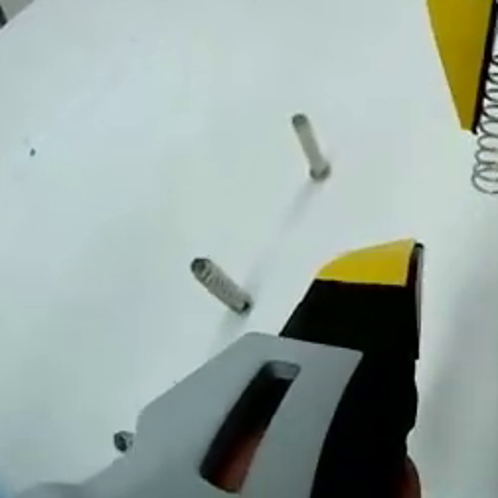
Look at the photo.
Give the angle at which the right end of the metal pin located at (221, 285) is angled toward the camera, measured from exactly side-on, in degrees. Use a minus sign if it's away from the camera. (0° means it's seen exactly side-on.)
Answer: -53
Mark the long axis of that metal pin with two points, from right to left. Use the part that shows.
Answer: (249, 309) and (193, 260)
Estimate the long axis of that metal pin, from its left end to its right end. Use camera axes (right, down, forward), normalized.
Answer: [0.40, 0.47, 0.79]
